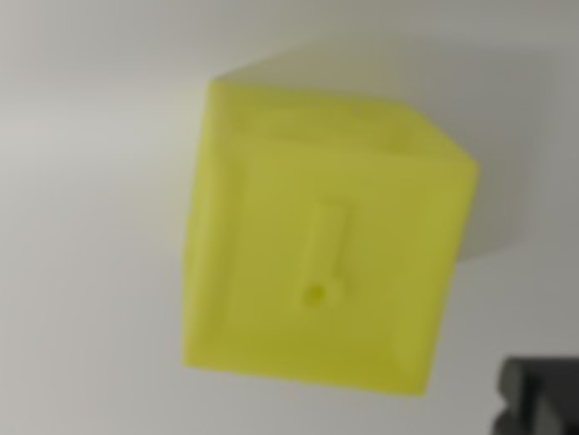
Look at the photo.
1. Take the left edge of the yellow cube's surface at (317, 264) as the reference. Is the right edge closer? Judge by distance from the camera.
No
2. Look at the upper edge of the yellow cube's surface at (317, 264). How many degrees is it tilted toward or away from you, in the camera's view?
Toward by 24 degrees
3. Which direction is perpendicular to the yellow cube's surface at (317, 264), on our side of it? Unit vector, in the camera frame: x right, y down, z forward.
(0.12, 0.35, -0.93)
